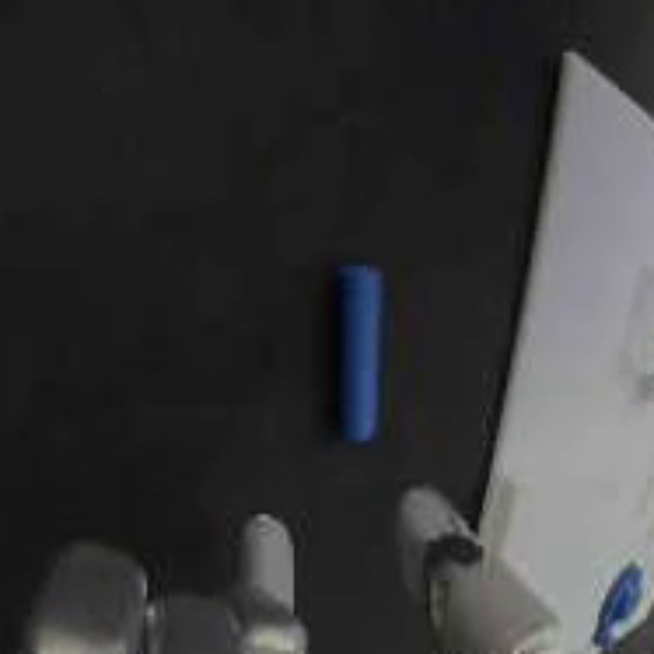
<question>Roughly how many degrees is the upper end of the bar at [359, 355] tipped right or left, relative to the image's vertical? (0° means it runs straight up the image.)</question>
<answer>Right by 1°.</answer>
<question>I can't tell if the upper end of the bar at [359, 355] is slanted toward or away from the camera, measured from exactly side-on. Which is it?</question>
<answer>Toward.</answer>
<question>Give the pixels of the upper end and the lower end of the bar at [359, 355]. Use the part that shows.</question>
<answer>[360, 267] and [357, 442]</answer>
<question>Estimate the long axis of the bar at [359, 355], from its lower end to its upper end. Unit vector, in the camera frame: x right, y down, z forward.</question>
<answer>[-0.02, -0.97, -0.26]</answer>
